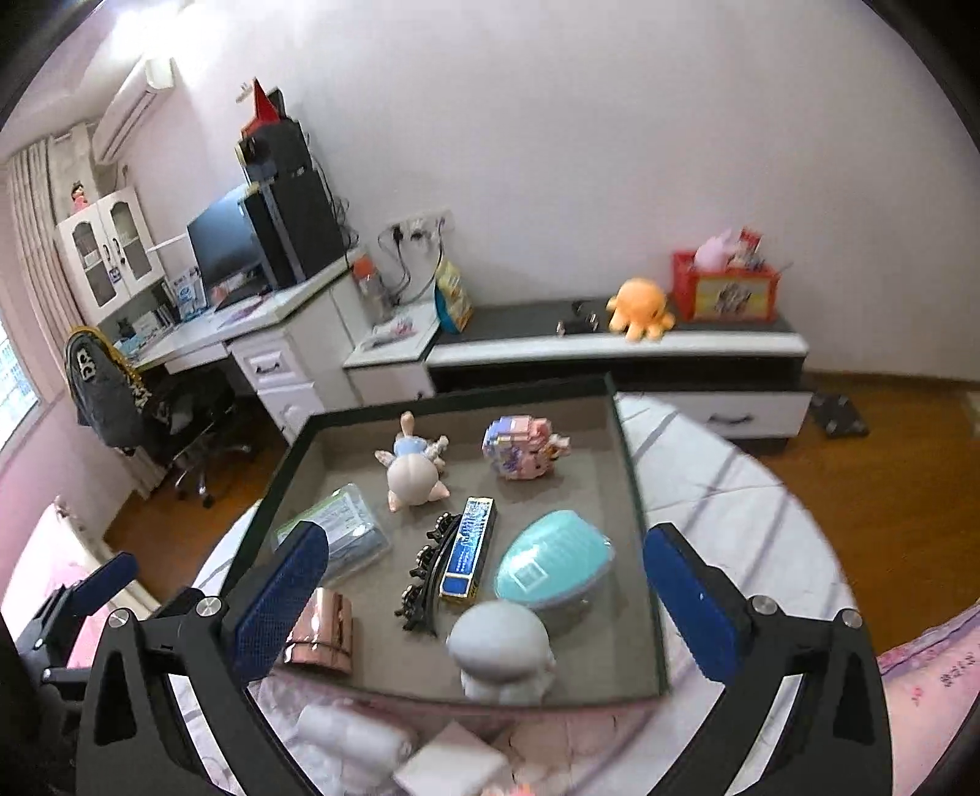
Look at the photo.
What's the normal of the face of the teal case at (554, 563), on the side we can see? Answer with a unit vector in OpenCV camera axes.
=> [-0.23, -0.76, -0.61]
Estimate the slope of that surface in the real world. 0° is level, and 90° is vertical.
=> 1°
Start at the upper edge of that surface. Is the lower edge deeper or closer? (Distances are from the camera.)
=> Closer
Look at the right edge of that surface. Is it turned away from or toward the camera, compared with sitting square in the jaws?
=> Toward
